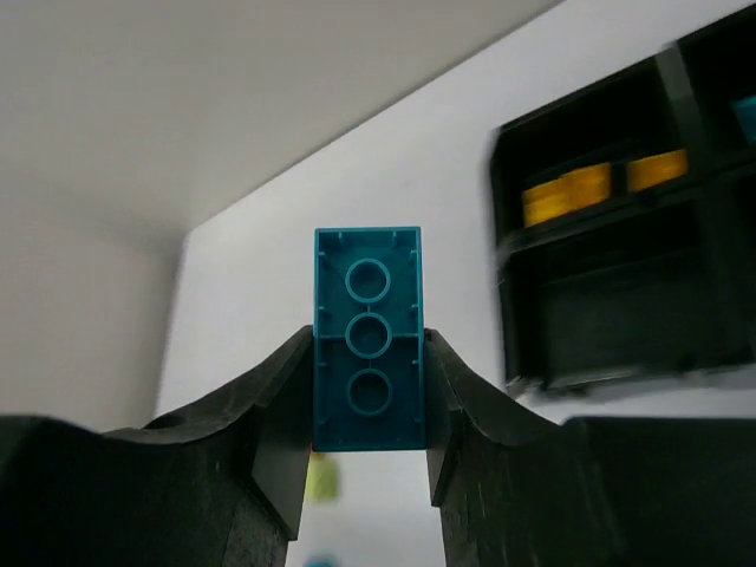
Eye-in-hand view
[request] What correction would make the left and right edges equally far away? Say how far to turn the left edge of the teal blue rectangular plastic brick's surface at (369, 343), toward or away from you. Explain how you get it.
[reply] Normal (right, down, forward): (-0.02, -0.25, -0.97)
Result: Turn it toward me by 2 degrees.
